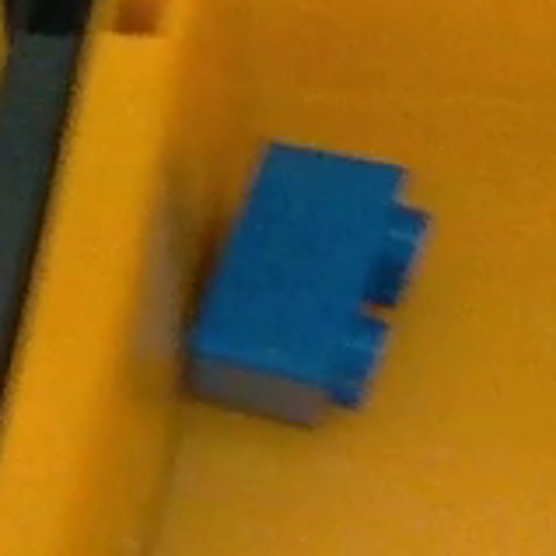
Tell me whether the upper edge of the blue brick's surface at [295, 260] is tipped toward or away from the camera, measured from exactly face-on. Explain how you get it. Normal (right, down, forward): x=0.04, y=-0.31, z=-0.95
Result: Away.
